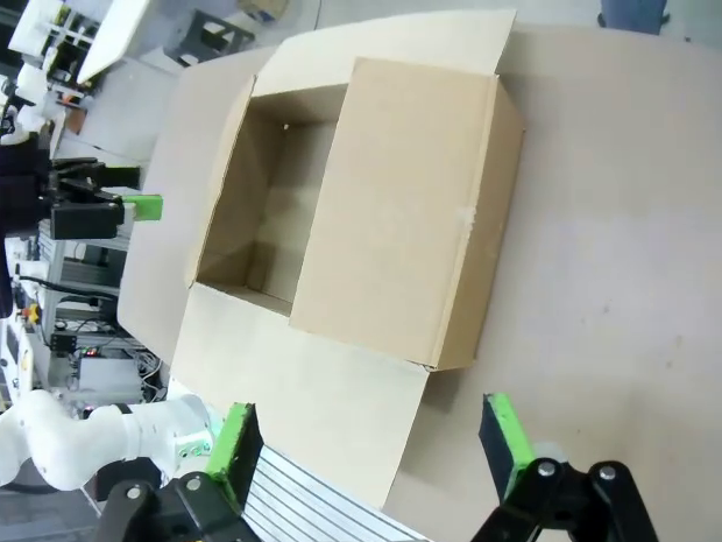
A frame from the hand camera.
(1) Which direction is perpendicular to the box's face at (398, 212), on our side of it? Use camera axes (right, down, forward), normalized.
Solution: [-0.22, -0.06, -0.97]
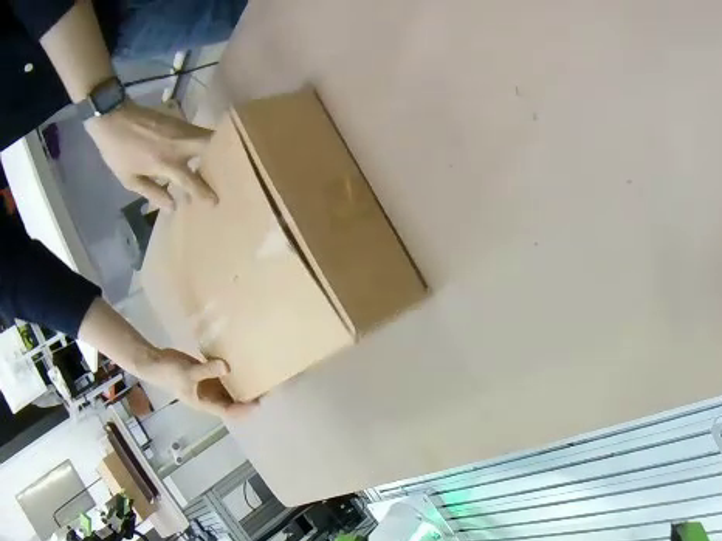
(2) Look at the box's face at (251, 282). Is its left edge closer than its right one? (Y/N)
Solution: N
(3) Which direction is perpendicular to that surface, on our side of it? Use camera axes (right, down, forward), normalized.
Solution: [-0.72, 0.36, -0.59]
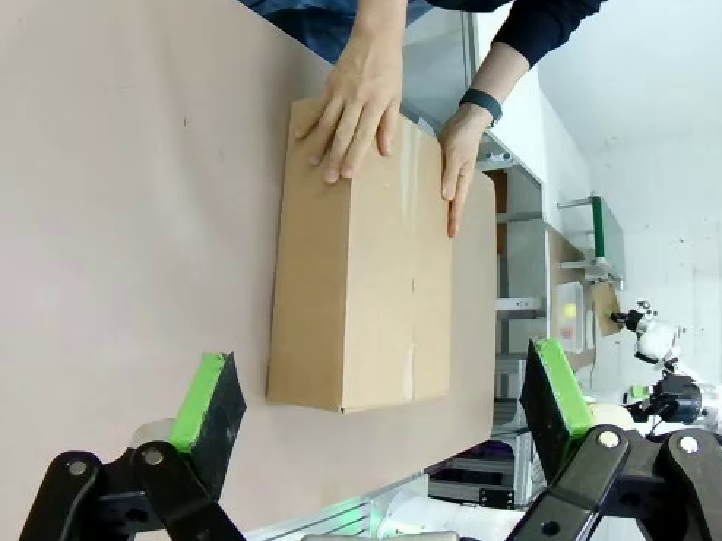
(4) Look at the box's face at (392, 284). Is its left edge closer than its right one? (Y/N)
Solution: Y
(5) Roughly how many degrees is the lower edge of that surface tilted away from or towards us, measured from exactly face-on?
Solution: 1 degree towards
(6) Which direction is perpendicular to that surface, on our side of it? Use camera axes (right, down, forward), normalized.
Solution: [0.82, -0.02, -0.57]
